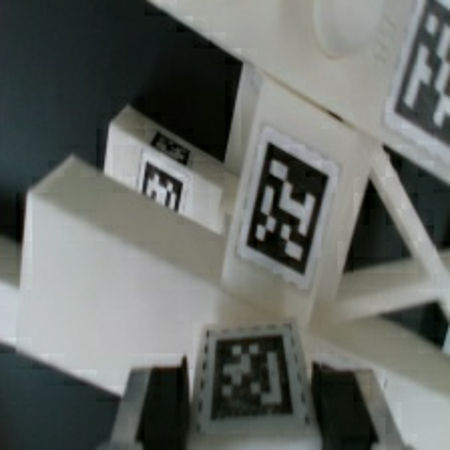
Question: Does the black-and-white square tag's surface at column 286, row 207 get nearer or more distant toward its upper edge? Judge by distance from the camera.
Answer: Nearer

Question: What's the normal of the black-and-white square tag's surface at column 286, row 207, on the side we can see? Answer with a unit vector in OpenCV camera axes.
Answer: [0.01, 0.30, -0.95]

